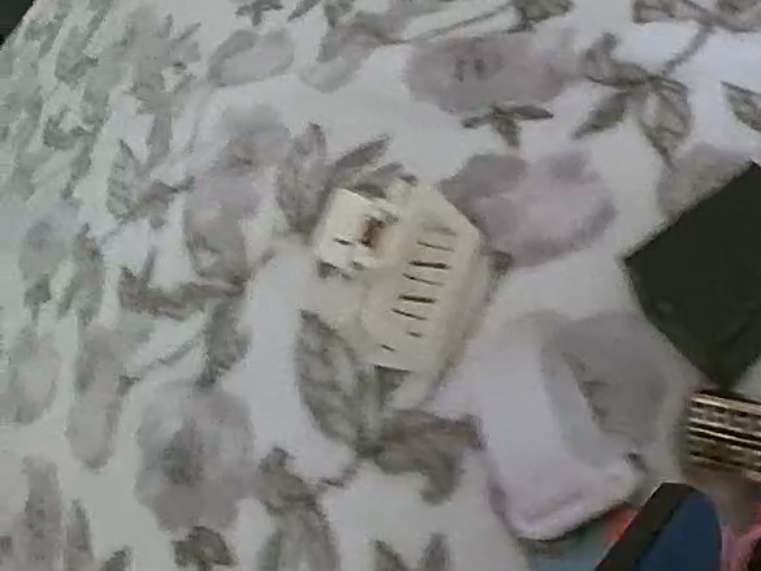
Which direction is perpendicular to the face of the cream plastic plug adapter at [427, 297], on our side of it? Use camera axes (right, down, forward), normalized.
[0.61, 0.00, -0.79]
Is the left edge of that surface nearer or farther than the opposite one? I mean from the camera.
nearer
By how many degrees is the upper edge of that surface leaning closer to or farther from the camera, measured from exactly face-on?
0°
